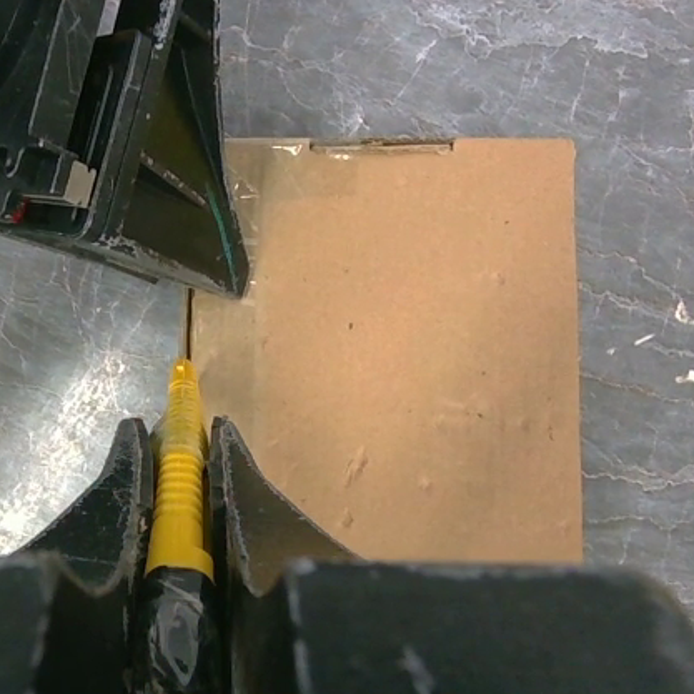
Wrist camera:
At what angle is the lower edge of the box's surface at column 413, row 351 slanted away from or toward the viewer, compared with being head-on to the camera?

Toward the viewer by 8°

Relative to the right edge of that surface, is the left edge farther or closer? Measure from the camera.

Closer

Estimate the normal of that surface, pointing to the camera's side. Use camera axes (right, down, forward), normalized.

x=0.14, y=-0.14, z=-0.98

